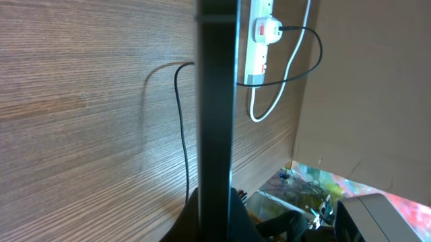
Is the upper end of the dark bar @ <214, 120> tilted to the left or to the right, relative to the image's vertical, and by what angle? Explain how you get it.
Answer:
Ends: upper <217, 0>; lower <211, 241>
Result: 1 degree to the right
